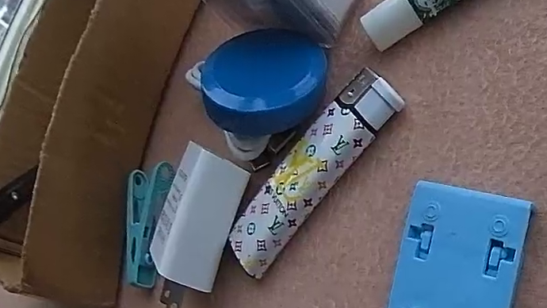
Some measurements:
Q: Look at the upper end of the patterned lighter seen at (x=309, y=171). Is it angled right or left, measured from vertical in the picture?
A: Right
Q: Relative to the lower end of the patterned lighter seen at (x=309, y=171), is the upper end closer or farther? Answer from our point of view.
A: Closer
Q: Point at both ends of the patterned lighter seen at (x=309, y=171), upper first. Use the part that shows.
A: (x=386, y=81) and (x=240, y=266)
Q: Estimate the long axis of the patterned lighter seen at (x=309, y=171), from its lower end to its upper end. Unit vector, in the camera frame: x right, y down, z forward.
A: x=0.63, y=-0.75, z=-0.22
